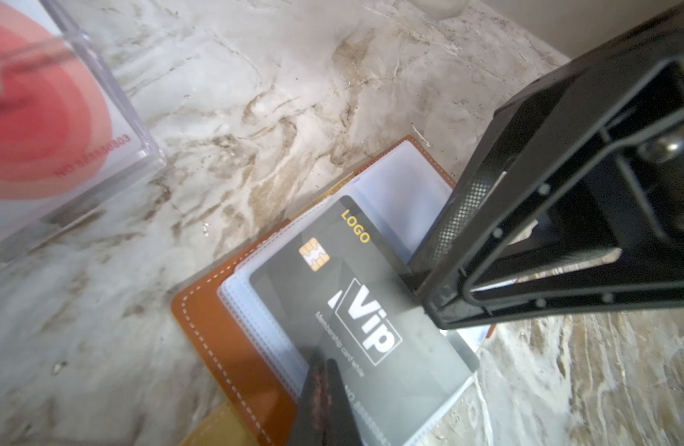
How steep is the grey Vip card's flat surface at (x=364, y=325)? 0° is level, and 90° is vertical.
9°
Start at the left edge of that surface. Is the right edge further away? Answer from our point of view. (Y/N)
Y
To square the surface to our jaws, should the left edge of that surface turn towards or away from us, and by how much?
turn it 8° away from us
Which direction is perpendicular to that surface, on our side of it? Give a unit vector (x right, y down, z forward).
x=0.23, y=-0.28, z=-0.93
